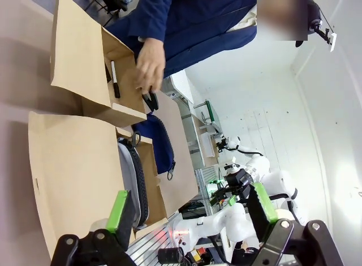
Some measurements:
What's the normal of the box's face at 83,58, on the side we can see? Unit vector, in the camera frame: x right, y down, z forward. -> x=0.97, y=-0.22, z=-0.08
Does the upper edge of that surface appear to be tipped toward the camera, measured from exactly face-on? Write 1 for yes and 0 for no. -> 0
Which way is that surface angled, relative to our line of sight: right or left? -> right
